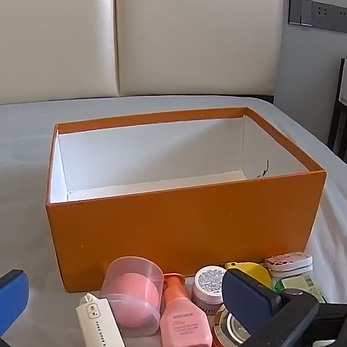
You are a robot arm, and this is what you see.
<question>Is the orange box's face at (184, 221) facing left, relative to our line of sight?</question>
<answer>no</answer>
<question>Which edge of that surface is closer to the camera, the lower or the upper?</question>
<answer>upper</answer>
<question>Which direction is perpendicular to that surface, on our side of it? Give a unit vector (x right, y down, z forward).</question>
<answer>x=0.24, y=0.48, z=-0.84</answer>
